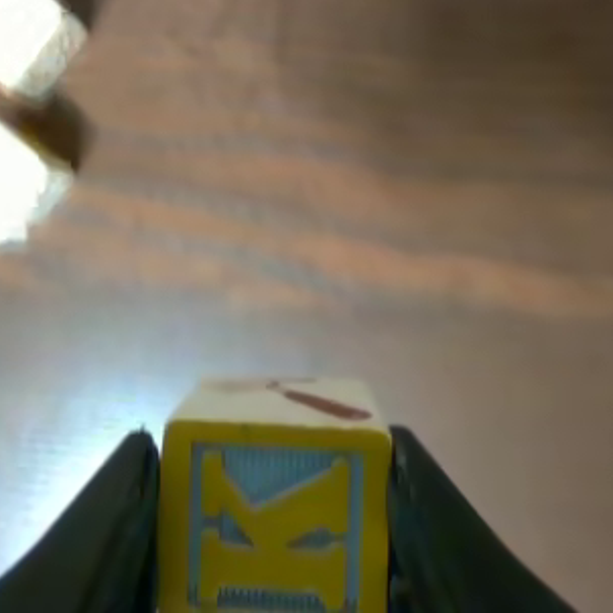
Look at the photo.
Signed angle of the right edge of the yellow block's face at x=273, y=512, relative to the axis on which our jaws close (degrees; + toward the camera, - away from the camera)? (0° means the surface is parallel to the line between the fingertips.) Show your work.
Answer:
Normal (right, down, forward): [0.04, -0.04, -1.00]
Line between the fingertips: [1.00, 0.00, 0.06]
Result: 1
